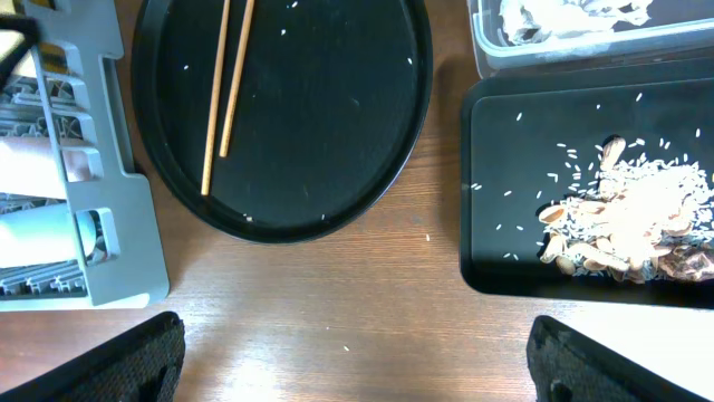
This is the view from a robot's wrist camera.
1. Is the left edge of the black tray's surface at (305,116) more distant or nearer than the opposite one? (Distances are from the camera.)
More distant.
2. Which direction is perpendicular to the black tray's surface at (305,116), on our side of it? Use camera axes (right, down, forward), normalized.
(-0.31, 0.13, -0.94)
